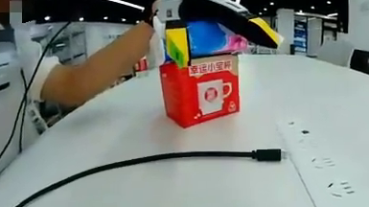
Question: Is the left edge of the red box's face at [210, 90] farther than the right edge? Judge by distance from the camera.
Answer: no

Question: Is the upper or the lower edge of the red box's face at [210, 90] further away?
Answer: lower

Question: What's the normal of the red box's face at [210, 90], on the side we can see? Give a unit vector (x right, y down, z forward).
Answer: [0.38, 0.19, -0.90]

